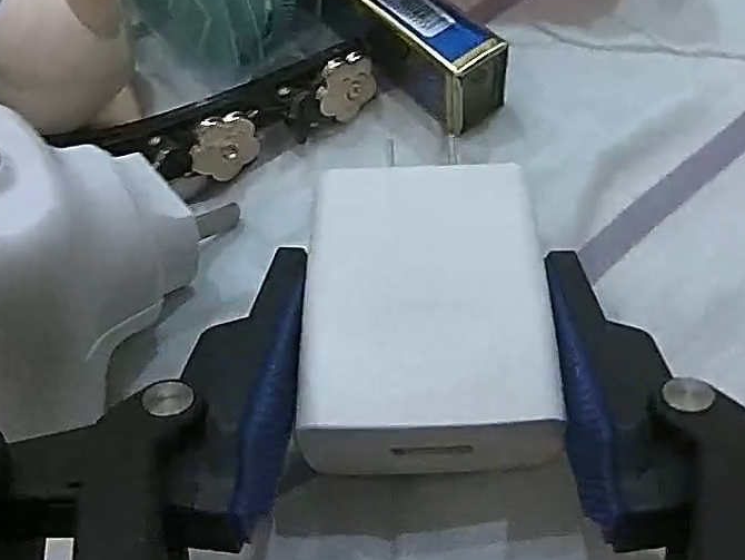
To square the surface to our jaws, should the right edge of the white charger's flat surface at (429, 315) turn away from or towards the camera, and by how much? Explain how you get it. Normal (right, down, forward): (-0.10, -0.52, -0.85)
Line between the fingertips: (1.00, 0.01, -0.07)
Result: Turn it 3° away from the camera.
